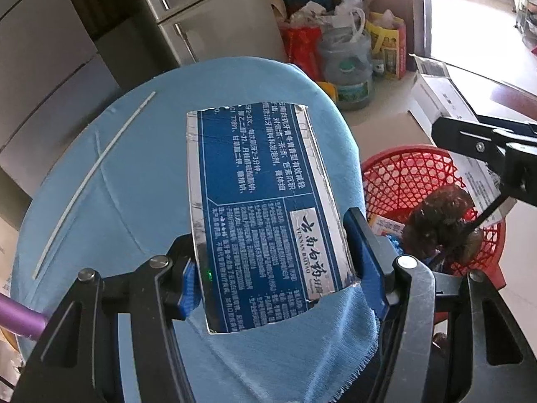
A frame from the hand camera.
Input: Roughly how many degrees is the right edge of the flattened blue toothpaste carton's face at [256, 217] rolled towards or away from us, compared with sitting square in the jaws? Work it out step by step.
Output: Normal (right, down, forward): x=0.08, y=-0.30, z=-0.95
Line between the fingertips: x=1.00, y=0.01, z=-0.03
Result: away by 6 degrees
